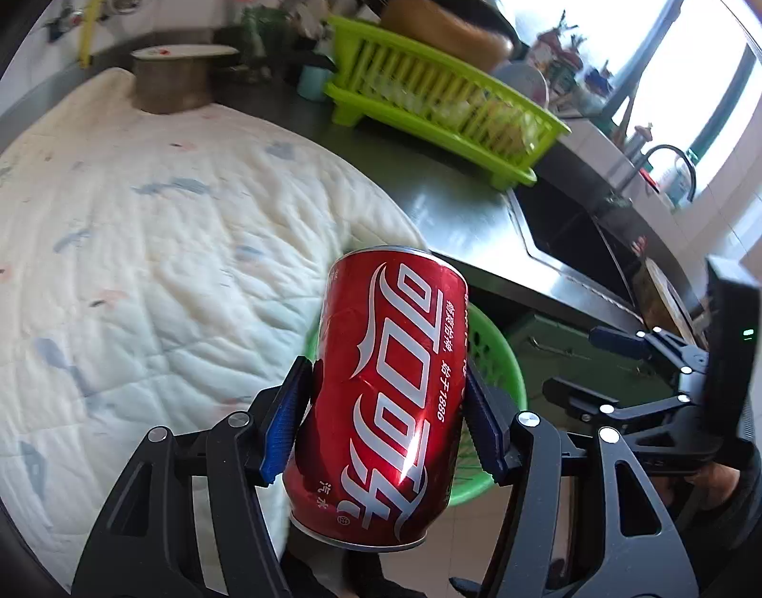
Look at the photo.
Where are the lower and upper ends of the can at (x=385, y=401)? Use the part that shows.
(x=355, y=550) and (x=411, y=248)
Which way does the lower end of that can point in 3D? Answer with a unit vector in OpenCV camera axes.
[-0.18, 0.89, -0.42]
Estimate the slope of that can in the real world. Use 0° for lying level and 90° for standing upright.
13°.
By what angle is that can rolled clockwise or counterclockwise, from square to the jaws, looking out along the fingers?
14° clockwise.
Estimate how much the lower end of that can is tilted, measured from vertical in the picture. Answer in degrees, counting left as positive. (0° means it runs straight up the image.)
11
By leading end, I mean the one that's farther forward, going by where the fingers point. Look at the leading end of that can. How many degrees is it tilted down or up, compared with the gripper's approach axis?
47° up.
